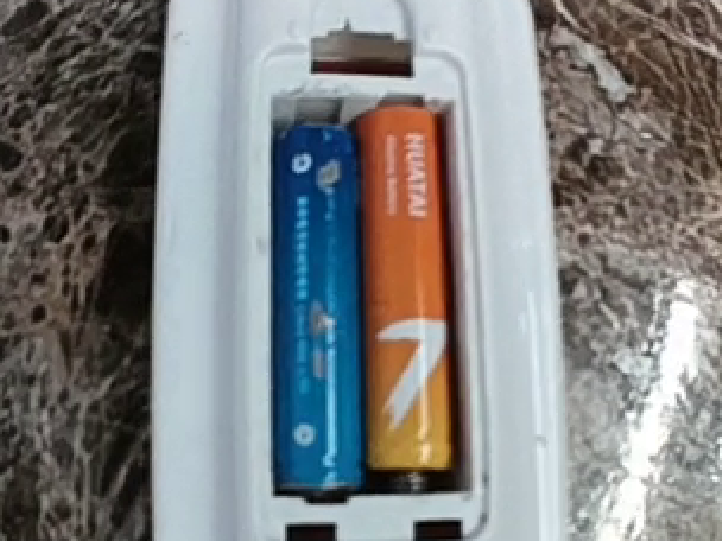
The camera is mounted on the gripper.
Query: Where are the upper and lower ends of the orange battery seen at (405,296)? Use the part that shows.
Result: (398,105) and (411,488)
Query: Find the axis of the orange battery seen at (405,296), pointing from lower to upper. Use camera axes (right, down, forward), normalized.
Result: [-0.02, -0.97, 0.24]
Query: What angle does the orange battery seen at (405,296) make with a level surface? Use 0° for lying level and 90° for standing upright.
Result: 0 degrees
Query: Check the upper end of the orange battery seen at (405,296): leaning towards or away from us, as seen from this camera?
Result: away
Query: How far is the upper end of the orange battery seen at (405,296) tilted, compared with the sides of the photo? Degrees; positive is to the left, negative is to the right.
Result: 2
